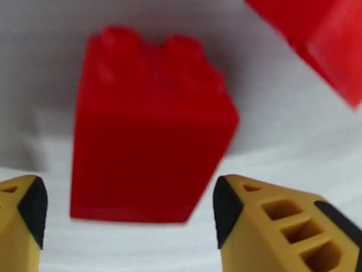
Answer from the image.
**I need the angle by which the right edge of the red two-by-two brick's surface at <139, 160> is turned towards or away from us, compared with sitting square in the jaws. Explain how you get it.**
Normal (right, down, forward): (0.20, 0.65, -0.73)
Line between the fingertips: (0.98, -0.03, 0.22)
Result: 1° away

